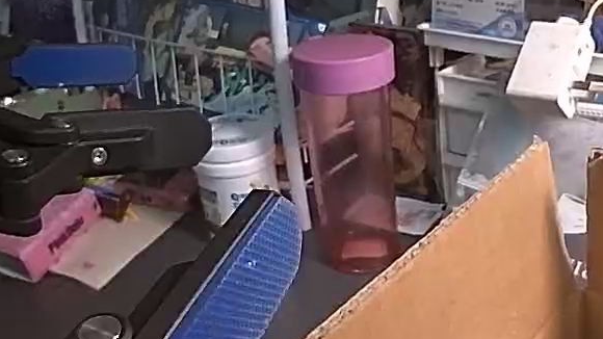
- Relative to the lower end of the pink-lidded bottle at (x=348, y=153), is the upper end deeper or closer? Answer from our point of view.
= Closer
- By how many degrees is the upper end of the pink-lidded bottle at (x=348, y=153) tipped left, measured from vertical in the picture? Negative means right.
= 5
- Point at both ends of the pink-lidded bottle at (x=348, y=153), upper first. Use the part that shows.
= (x=340, y=33) and (x=362, y=272)
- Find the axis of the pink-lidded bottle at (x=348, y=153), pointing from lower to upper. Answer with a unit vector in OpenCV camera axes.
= (-0.10, -0.87, -0.48)
